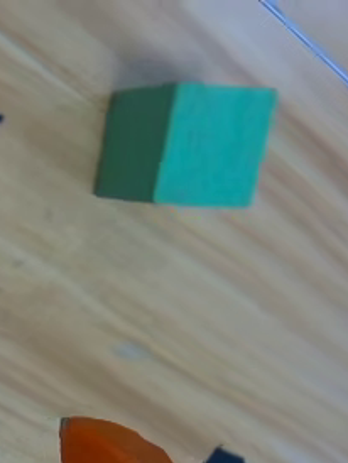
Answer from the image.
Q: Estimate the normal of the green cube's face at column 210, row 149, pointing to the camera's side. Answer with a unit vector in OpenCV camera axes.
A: (0.58, 0.12, -0.81)
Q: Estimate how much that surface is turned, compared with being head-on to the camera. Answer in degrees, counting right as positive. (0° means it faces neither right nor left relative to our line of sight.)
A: 37
